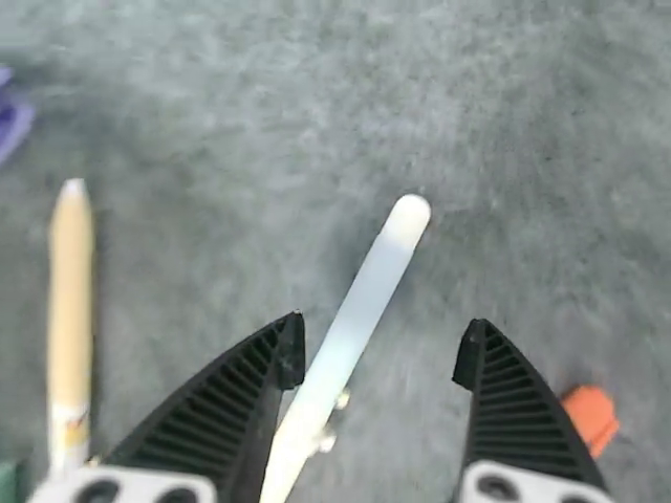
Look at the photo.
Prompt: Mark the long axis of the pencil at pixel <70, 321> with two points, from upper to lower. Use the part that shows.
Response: <73, 178> and <68, 472>

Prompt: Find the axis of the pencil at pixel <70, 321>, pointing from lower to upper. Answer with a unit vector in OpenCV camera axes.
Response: x=0.02, y=-1.00, z=0.01

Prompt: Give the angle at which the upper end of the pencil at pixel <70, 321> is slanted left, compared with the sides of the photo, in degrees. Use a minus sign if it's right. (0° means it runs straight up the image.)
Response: -1

